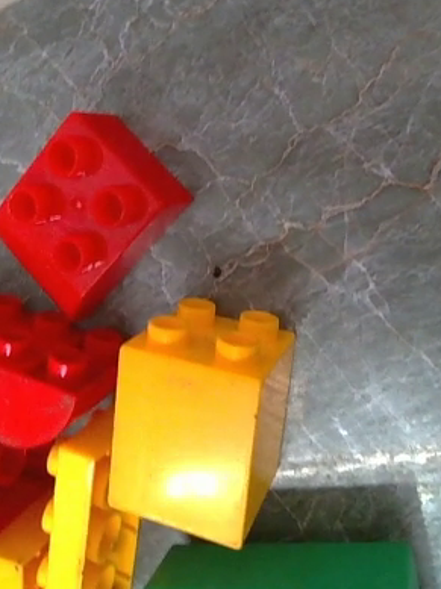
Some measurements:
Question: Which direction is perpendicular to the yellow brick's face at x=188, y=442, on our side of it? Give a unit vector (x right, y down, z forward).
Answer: (-0.34, 0.24, -0.91)

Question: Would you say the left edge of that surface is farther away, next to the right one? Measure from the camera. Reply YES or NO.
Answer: YES

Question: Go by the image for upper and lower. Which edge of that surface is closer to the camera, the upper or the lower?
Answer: The upper edge.

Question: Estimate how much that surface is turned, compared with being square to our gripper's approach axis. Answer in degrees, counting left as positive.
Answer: 19

